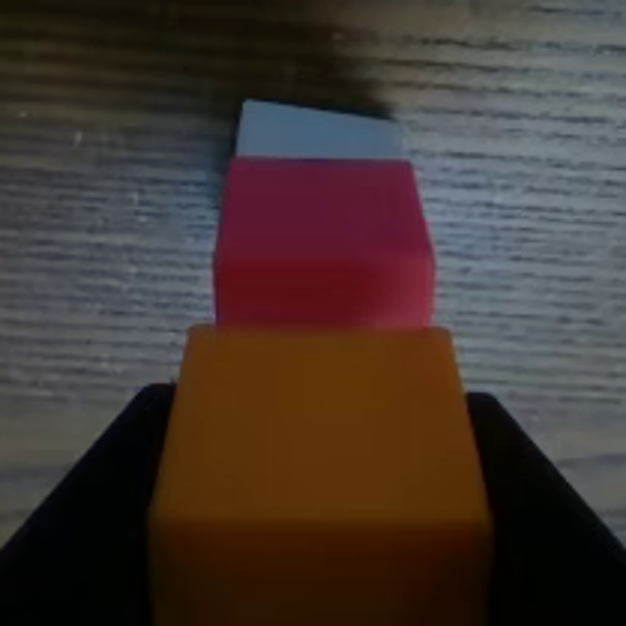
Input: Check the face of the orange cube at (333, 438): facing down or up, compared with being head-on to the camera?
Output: Up
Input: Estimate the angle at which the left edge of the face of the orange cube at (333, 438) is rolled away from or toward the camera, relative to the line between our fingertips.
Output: 3° away from the camera
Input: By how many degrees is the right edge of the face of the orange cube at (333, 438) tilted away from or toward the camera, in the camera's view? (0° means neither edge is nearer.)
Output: 1° toward the camera
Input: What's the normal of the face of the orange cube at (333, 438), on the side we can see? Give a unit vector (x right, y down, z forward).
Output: [-0.03, -0.78, -0.62]
